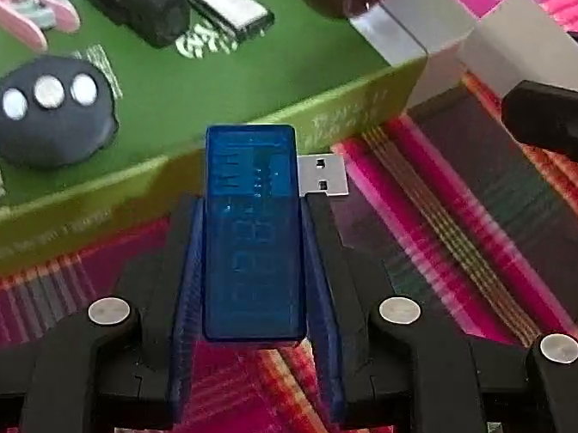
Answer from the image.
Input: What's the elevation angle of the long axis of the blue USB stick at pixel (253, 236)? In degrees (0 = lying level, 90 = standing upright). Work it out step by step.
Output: Ends: upper (253, 125); lower (253, 345)
Axis, lower to upper (right, down, forward): (-0.03, -0.94, 0.33)
Up: (0.14, -0.45, -0.88)
Result: 8 degrees
